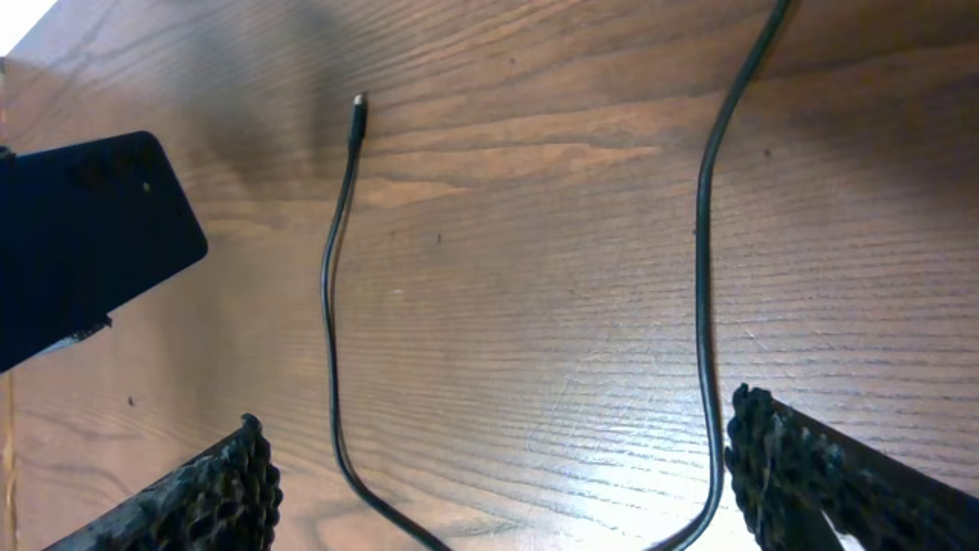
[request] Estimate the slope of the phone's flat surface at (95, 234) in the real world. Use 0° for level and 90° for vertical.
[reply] 78 degrees
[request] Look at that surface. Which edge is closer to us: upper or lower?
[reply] The lower edge
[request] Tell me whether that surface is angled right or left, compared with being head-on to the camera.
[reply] Right
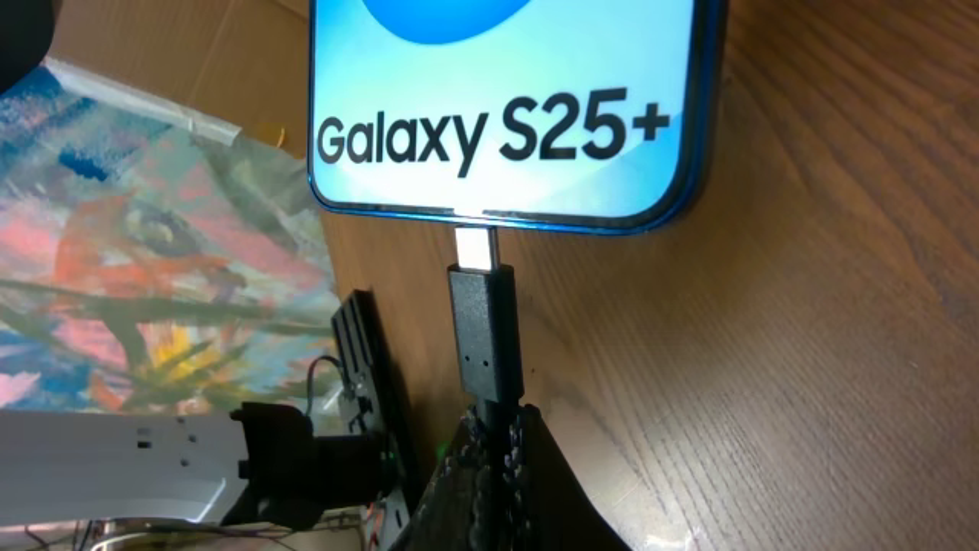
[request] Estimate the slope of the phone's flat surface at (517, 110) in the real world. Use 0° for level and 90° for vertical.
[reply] 16 degrees
